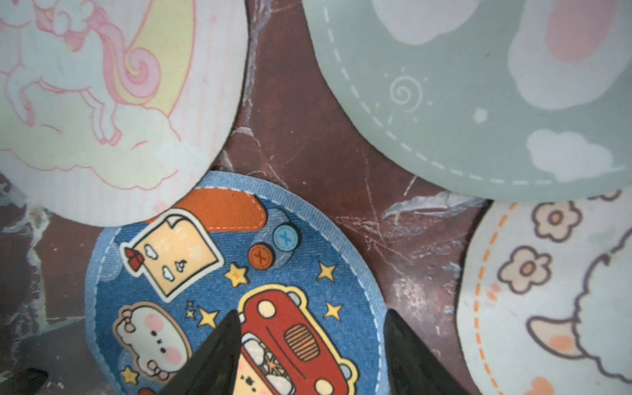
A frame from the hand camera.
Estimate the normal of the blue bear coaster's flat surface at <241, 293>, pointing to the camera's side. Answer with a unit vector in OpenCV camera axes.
[-0.11, 0.18, -0.98]
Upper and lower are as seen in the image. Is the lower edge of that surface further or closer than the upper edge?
Further.
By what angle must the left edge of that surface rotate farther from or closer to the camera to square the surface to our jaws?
Turn it 7 degrees closer to the camera.
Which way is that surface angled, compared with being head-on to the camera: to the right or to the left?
To the left.
